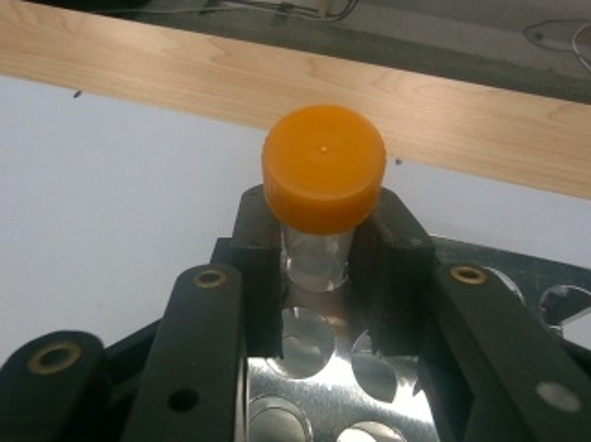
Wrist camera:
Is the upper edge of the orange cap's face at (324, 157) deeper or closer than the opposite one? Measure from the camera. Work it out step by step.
Normal (right, down, forward): (0.00, -0.37, -0.93)
Result: deeper
